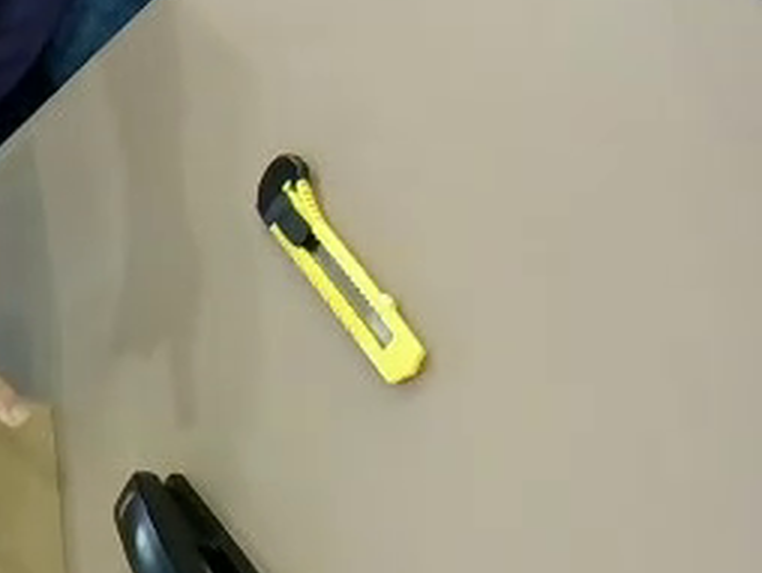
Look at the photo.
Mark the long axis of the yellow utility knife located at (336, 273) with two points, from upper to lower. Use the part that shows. (259, 171) and (409, 378)
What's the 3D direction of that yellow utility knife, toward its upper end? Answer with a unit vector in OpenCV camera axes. (-0.50, -0.65, 0.57)
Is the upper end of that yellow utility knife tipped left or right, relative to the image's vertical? Left.
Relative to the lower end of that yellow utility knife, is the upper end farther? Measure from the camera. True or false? True.
